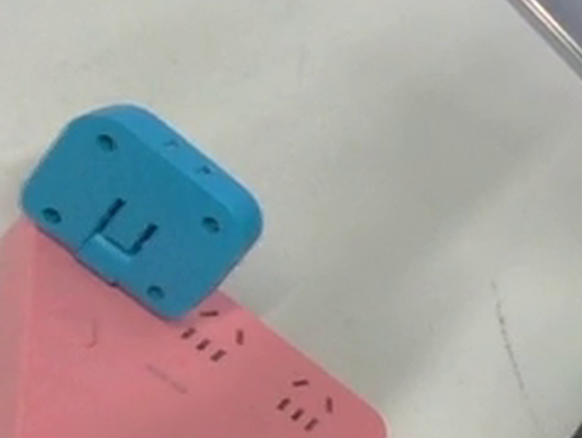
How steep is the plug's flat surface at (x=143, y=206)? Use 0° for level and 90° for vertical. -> 74 deg
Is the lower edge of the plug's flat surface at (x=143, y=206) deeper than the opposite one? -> yes
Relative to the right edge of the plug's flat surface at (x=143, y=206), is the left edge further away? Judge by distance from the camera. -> yes
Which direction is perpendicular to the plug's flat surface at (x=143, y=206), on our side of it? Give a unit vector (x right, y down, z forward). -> (-0.41, 0.34, -0.85)
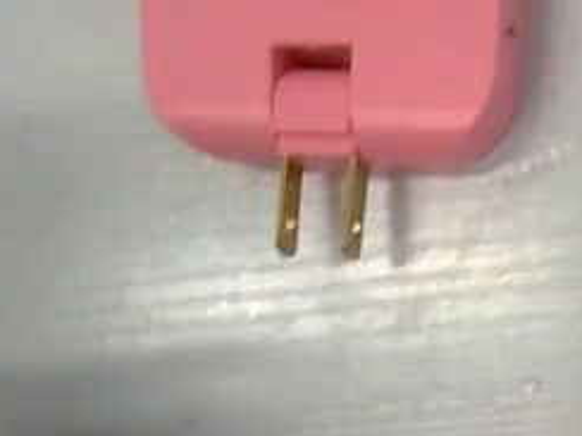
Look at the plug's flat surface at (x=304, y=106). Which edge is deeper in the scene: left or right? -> left
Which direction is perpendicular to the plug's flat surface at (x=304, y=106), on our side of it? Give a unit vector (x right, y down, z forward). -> (-0.45, -0.05, -0.89)
